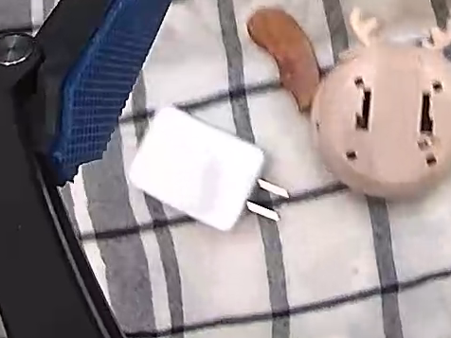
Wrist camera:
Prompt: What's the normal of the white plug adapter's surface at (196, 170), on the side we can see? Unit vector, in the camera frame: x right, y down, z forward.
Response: x=-0.21, y=0.03, z=-0.98

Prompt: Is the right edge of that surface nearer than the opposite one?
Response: Yes

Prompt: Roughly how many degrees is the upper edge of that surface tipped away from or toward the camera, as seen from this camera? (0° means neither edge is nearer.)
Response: Toward by 2 degrees

